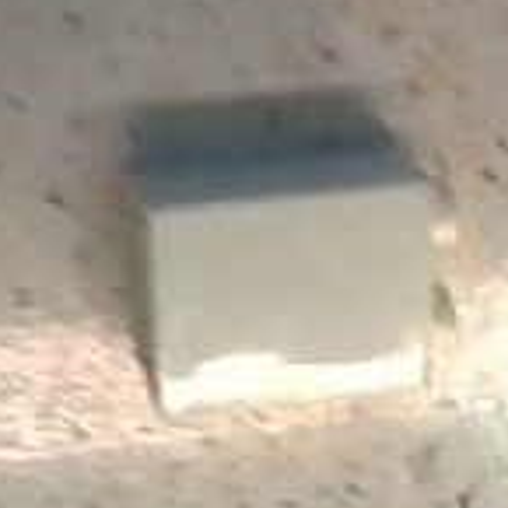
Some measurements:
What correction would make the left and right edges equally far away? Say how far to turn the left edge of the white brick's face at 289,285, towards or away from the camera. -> Turn it away from the camera by 14°
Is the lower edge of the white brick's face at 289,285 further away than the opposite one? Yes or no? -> Yes
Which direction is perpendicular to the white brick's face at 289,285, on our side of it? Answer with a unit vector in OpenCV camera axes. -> x=0.20, y=0.36, z=-0.91
